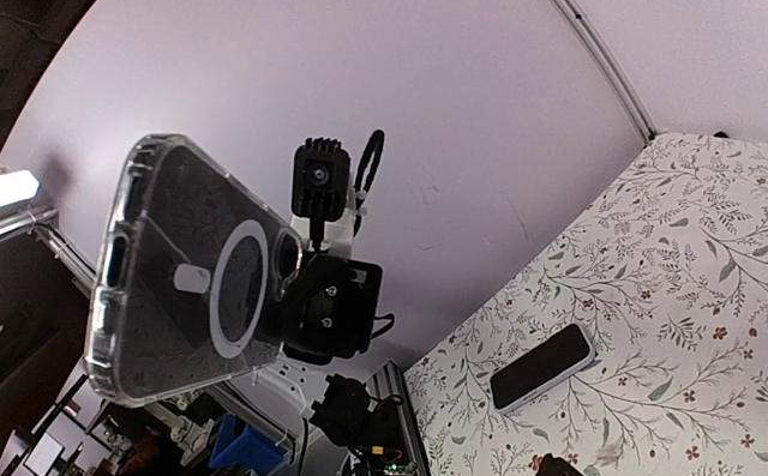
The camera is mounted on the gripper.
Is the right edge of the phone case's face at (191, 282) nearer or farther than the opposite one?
farther
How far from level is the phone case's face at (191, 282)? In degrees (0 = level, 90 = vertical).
41 degrees
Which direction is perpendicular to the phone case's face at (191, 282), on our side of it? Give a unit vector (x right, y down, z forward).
[0.99, 0.14, -0.08]
